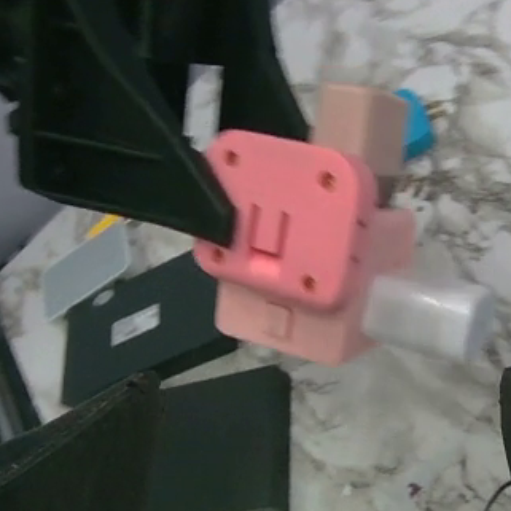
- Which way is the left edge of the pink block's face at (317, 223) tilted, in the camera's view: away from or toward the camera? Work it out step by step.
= Normal (right, down, forward): x=-0.56, y=0.09, z=-0.82
Result: Away from the camera.
